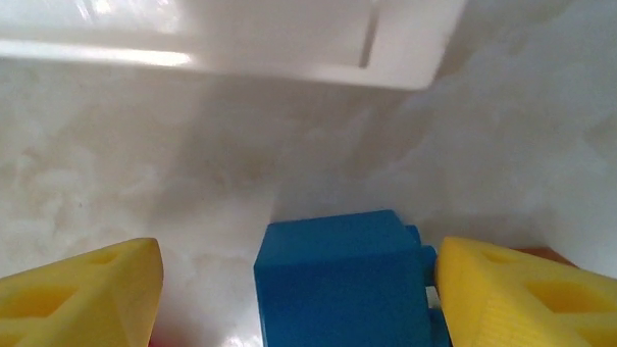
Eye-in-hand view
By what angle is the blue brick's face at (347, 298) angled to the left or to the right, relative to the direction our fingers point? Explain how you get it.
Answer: Normal (right, down, forward): x=0.02, y=0.04, z=-1.00
Fingers: x=-0.03, y=-0.58, z=0.82
Result: 1° left
